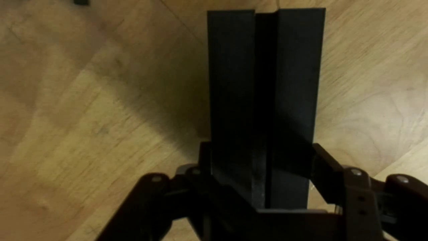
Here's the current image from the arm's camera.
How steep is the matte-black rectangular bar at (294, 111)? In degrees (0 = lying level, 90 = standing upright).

2 degrees

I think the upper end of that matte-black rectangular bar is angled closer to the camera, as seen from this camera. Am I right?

yes

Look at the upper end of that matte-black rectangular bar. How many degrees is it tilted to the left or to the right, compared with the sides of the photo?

5 degrees right

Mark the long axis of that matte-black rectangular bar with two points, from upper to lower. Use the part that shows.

(303, 8) and (285, 210)

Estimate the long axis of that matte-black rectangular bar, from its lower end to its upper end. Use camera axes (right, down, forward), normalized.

[-0.02, -0.95, -0.33]

